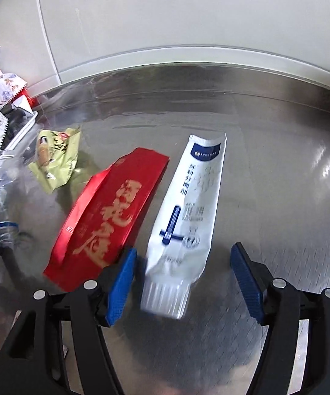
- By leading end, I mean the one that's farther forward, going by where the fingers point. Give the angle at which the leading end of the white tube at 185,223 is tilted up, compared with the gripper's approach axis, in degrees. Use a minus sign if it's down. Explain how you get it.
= Ends: upper 210,129; lower 159,316
Axis, lower to upper (right, down, forward): (0.29, -0.78, 0.55)
Fingers: (0.11, -0.24, 0.96)
Result: 39
